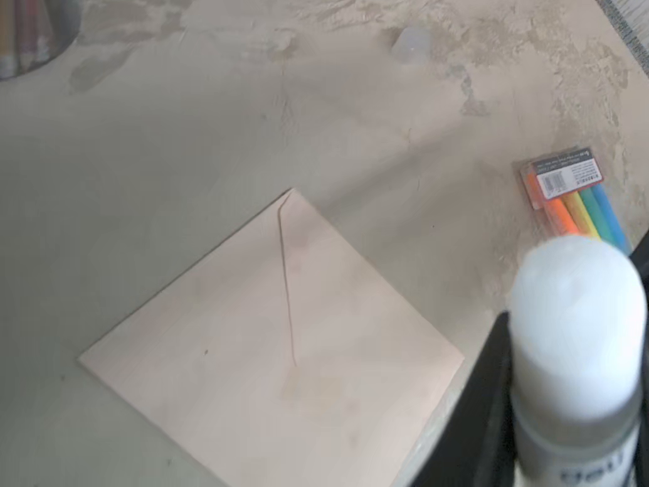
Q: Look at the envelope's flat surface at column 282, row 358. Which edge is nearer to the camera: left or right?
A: Left.
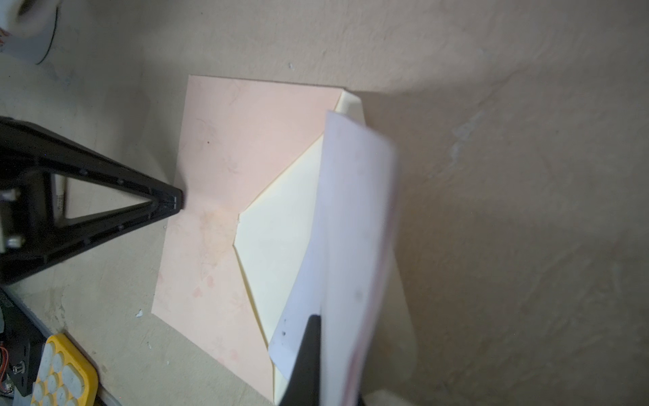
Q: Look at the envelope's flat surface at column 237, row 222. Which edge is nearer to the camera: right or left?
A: Right.
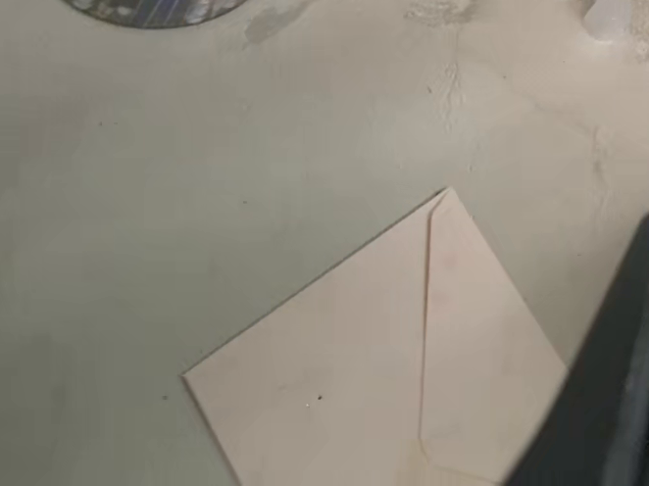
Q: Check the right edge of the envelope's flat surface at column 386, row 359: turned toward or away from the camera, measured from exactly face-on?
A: Away.
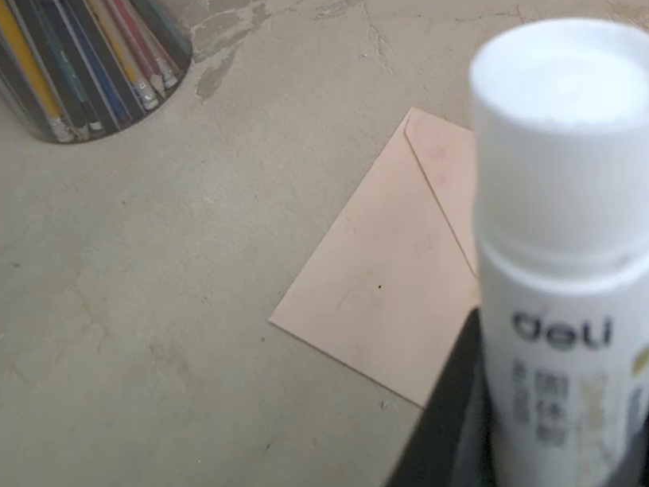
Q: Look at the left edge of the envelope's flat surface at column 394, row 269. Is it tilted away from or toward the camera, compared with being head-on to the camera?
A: Away.
